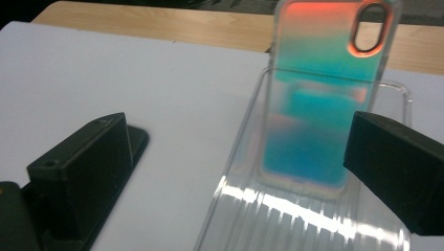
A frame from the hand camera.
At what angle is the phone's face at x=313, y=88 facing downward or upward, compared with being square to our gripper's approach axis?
down by 2 deg
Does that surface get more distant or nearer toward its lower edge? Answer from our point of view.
more distant
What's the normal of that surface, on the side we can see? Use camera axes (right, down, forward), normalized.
[-0.32, 0.32, -0.89]
